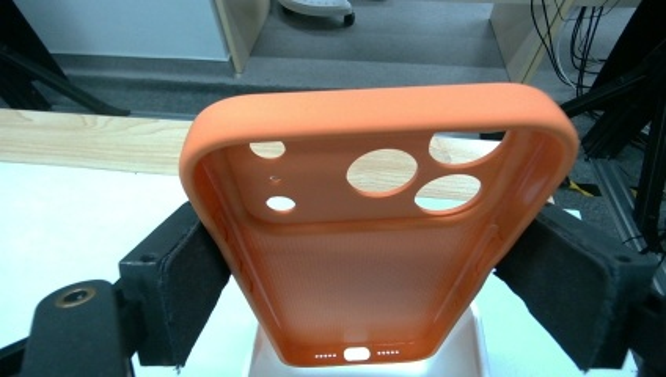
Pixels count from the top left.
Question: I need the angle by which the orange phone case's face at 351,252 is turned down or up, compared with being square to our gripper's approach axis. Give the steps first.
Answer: Normal (right, down, forward): [0.02, 0.71, -0.71]
Fingers: [-0.01, -0.31, 0.95]
Result: Down by 27°

